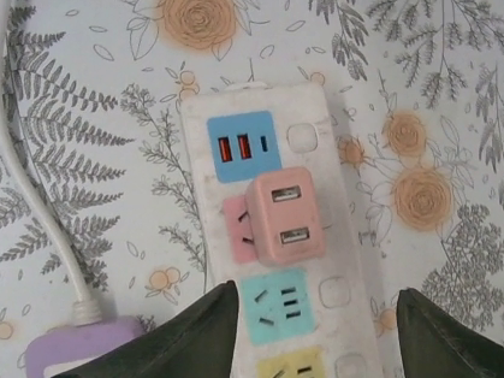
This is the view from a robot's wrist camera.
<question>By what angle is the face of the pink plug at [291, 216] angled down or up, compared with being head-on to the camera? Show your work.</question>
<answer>Normal (right, down, forward): [0.11, -0.15, -0.98]
Result: Up by 5 degrees</answer>
